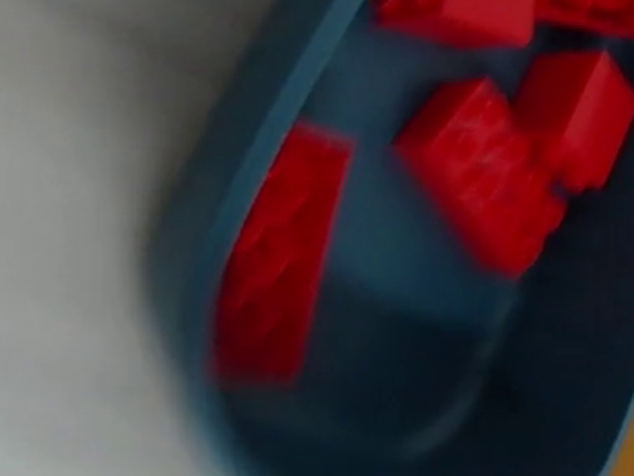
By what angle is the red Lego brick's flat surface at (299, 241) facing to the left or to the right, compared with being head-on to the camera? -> 34 deg right
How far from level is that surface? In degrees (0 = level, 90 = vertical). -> 4 deg
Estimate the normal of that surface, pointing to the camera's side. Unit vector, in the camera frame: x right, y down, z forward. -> (0.57, 0.08, -0.82)
